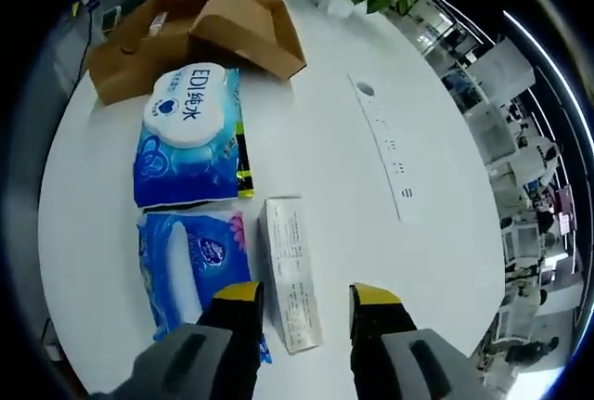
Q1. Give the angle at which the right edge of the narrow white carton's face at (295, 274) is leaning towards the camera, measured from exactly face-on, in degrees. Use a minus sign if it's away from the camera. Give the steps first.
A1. Normal (right, down, forward): (0.34, -0.26, -0.90)
Result: -20

